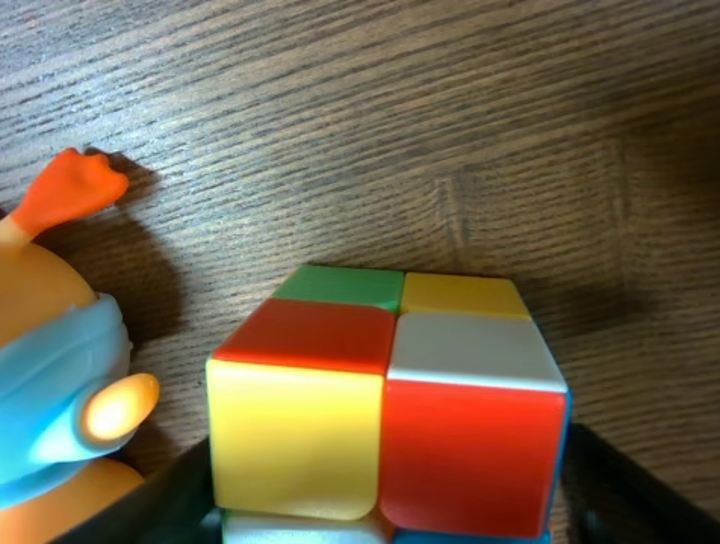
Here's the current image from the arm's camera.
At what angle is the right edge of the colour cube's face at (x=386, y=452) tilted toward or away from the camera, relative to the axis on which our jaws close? toward the camera by 2°
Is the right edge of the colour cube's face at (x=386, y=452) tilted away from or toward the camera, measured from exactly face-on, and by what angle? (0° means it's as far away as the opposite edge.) toward the camera by 6°
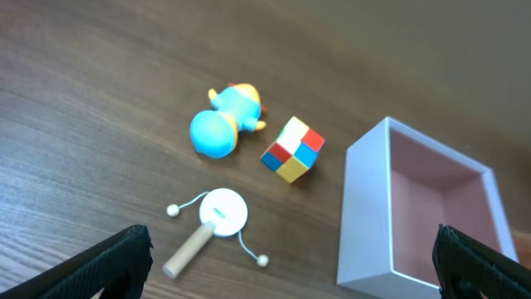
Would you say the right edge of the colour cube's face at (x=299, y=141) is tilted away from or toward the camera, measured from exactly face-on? away from the camera
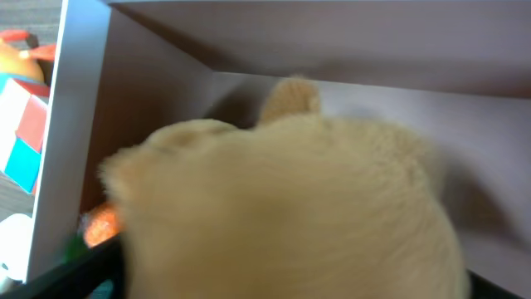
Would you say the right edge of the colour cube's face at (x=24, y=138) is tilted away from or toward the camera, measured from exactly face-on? toward the camera
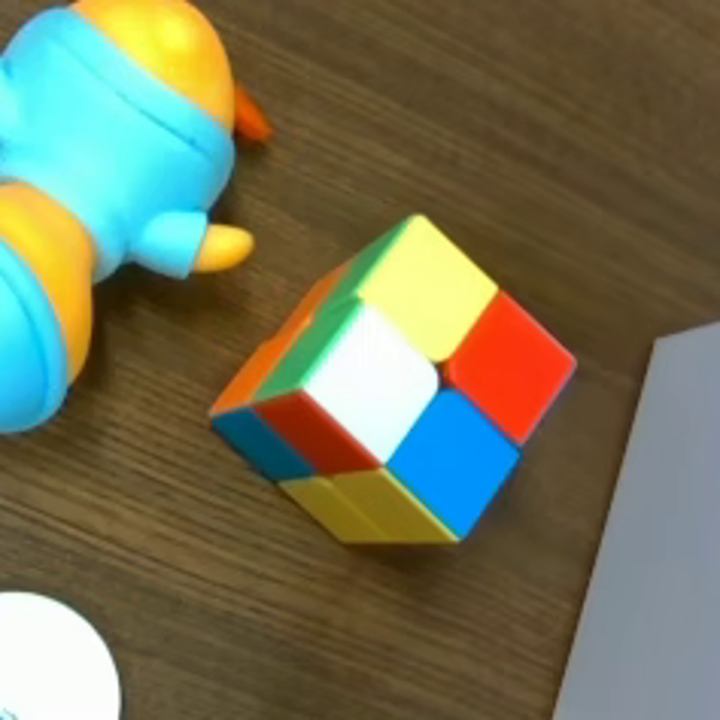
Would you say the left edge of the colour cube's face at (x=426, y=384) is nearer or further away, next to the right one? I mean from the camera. nearer
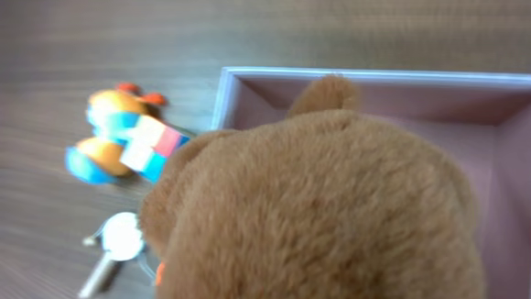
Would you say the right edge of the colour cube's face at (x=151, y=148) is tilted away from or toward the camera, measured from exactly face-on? toward the camera
